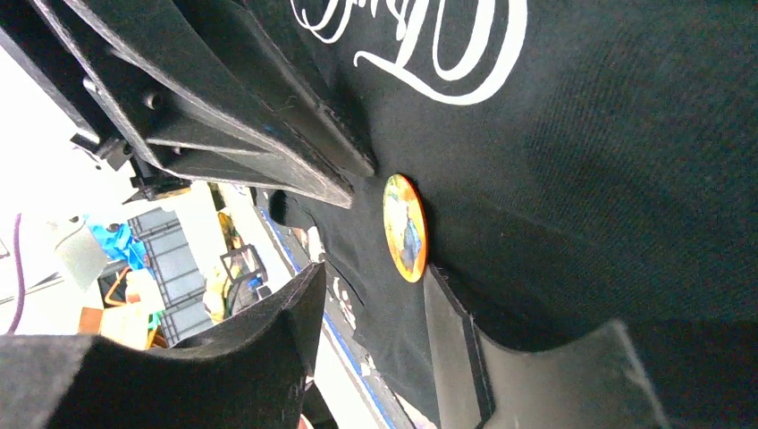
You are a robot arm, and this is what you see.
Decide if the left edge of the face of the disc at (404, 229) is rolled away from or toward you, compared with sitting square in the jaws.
away from me
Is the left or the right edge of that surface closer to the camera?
the right edge
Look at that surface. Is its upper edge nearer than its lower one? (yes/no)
yes
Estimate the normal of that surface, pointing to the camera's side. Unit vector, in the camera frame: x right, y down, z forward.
x=-0.89, y=0.24, z=-0.38
